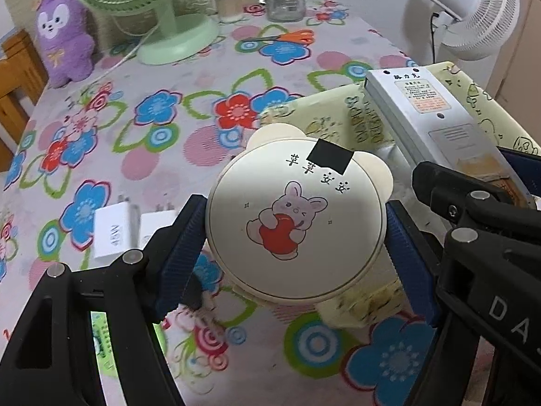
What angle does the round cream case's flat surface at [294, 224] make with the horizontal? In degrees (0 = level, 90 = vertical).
8 degrees.
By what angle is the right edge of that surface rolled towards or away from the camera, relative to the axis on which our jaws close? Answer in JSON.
{"direction": "towards", "degrees": 1}
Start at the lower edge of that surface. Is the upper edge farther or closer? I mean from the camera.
Farther.
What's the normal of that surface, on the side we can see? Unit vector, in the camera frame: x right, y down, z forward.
(-0.07, -0.36, -0.93)
